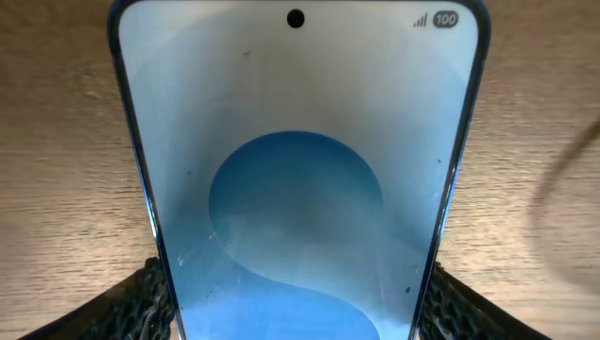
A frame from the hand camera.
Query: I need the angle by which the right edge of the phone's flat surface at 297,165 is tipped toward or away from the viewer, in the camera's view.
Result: 3 deg toward
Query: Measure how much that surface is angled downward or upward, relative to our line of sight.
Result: 23 deg down
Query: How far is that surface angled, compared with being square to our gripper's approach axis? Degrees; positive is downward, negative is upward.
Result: -2
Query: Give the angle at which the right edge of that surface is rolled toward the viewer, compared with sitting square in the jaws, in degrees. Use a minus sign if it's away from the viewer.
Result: 2
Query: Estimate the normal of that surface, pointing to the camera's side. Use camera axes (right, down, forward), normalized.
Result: (-0.04, 0.41, -0.91)
